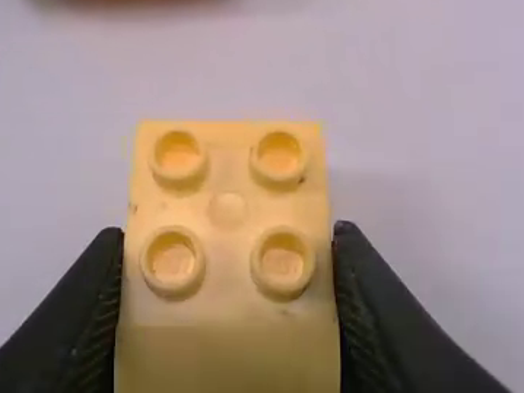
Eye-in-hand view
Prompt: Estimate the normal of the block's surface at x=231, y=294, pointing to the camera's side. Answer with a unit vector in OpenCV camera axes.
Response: (0.04, -0.24, -0.97)

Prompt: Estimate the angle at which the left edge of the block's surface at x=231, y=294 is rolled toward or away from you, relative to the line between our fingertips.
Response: 0°

